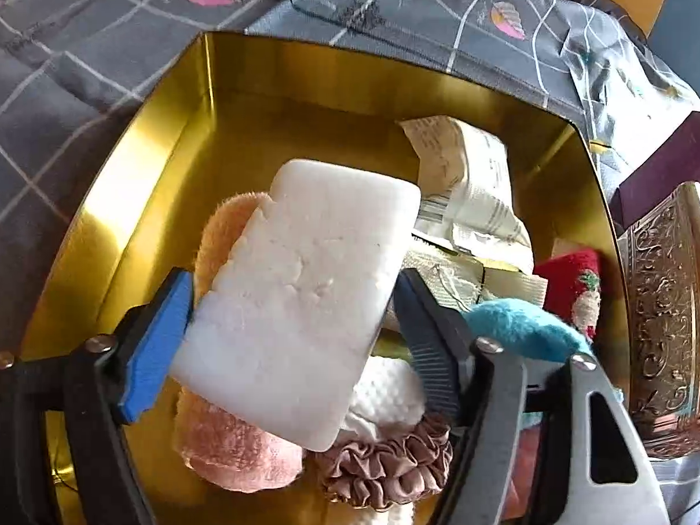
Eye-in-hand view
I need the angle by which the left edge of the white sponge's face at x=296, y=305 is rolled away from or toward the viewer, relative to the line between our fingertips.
9 degrees away from the viewer
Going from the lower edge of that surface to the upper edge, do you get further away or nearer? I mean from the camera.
Further away
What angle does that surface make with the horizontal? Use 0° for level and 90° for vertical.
13 degrees
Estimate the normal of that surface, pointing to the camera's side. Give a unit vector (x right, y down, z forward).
[0.00, -0.36, -0.93]
